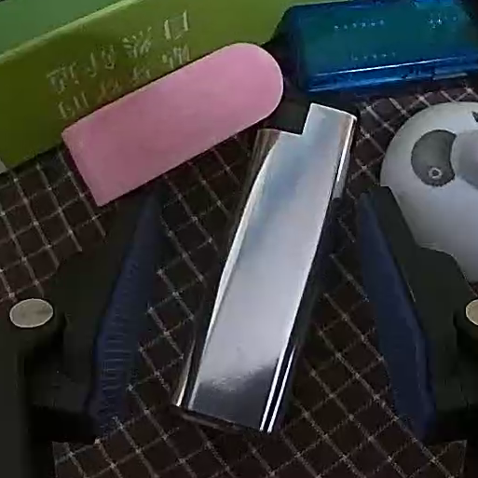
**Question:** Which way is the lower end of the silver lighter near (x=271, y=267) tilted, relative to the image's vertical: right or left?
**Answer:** Left.

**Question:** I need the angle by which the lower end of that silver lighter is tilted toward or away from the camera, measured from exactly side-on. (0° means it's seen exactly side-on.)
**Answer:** 15° toward the camera.

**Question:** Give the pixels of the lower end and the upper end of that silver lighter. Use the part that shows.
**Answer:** (x=220, y=428) and (x=318, y=104)

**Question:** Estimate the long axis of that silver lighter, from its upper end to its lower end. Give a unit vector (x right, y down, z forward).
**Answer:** (-0.30, 0.92, -0.27)

